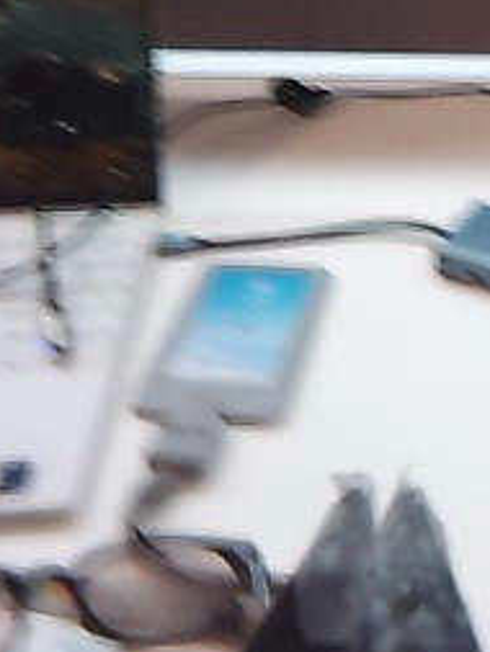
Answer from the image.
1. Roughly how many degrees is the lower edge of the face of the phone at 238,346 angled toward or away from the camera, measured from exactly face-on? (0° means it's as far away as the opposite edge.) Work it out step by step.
Normal (right, down, forward): [-0.10, -0.79, -0.60]
Result: Toward by 52 degrees.
